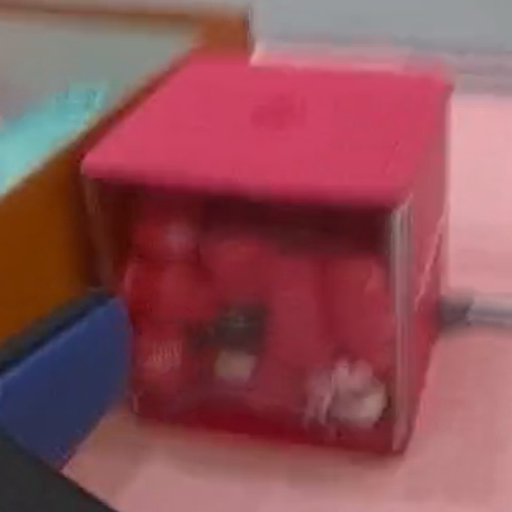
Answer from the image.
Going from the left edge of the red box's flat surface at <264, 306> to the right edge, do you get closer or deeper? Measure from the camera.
closer
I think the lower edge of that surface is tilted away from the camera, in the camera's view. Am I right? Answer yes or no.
yes
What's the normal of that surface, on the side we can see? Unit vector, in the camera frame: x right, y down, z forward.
(-0.30, 0.44, -0.85)
